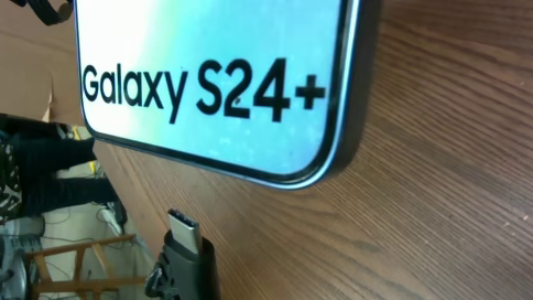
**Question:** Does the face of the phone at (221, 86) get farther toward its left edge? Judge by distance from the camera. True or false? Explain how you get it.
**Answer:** Normal (right, down, forward): [-0.61, 0.06, -0.79]
Result: true

